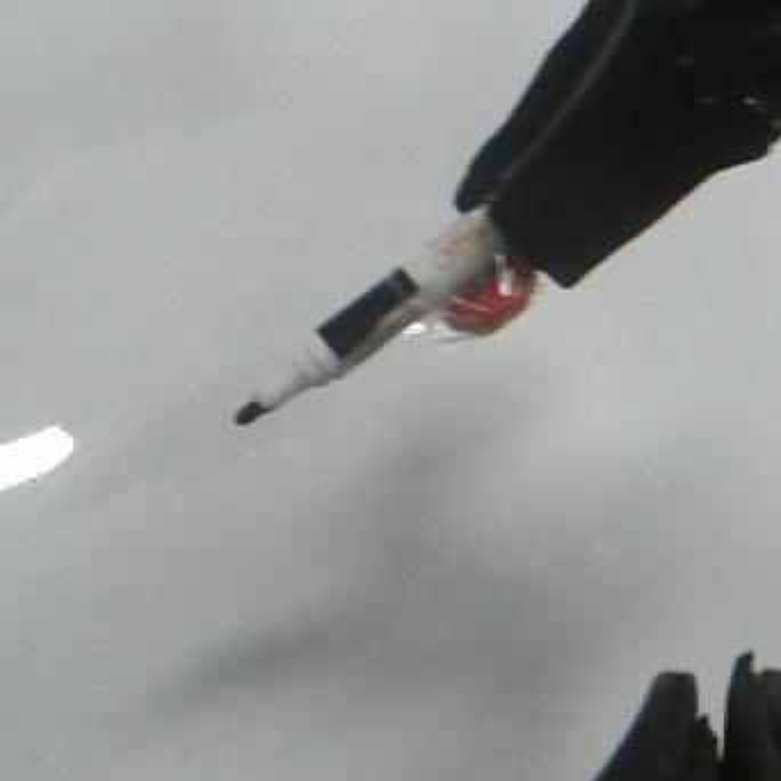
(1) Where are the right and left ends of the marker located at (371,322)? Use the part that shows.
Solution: (498,226) and (237,422)
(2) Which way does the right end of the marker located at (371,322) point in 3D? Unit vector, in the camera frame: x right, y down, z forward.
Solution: [0.78, -0.62, -0.09]
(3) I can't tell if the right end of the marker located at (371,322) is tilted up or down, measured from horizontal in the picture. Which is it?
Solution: up
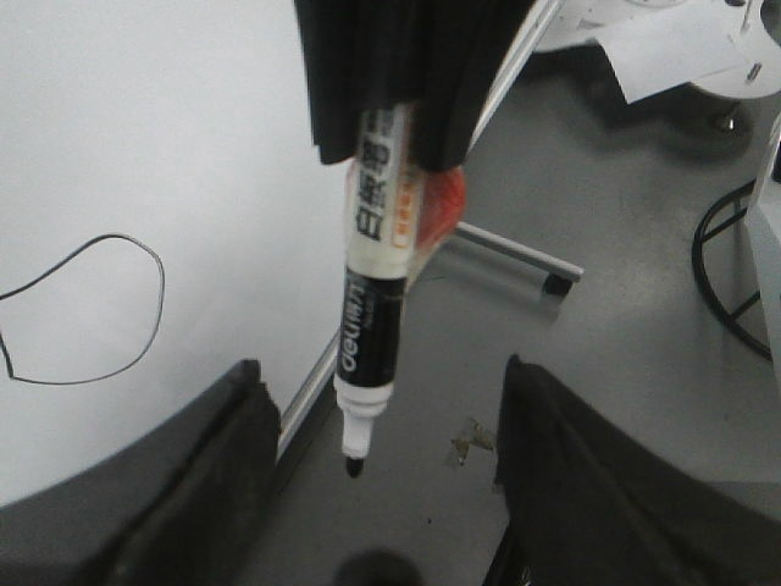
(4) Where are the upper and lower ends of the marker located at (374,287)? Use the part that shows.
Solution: (391,102) and (357,477)
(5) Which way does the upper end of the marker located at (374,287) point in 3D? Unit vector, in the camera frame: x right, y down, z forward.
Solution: [0.09, -0.94, -0.33]
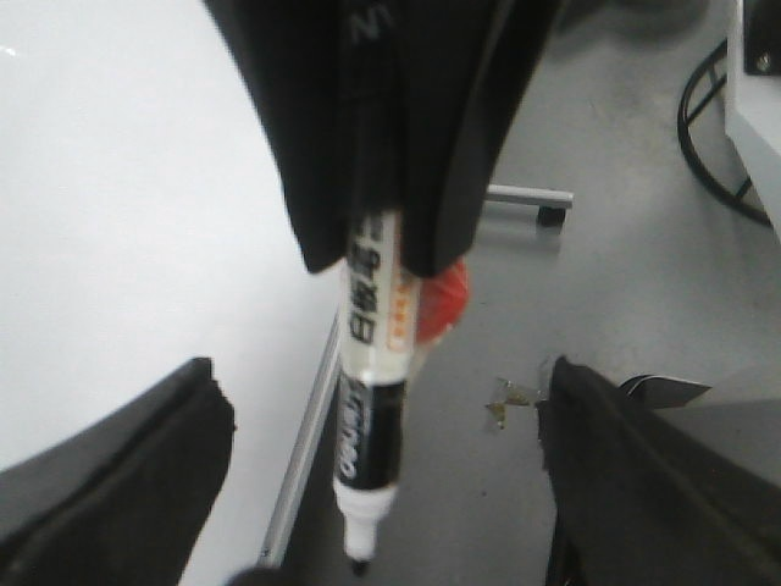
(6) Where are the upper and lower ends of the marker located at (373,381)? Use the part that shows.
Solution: (381,211) and (363,574)
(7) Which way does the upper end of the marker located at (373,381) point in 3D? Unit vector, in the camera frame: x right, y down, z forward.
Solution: [0.05, -0.88, -0.47]
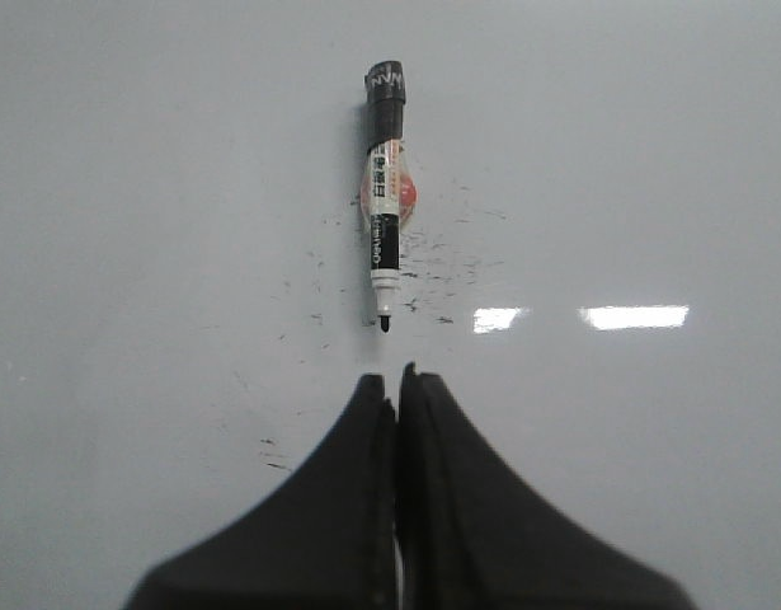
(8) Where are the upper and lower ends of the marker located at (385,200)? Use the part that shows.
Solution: (385,61) and (384,331)
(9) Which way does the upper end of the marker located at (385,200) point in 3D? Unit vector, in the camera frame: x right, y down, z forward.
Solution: [0.00, -1.00, 0.05]
